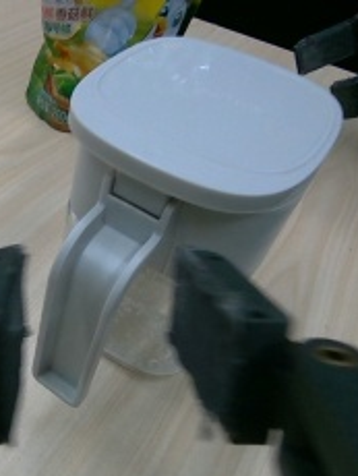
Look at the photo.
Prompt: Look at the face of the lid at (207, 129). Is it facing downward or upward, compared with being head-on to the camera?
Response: up

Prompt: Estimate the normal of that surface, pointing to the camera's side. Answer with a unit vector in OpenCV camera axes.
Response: (0.28, -0.68, -0.68)

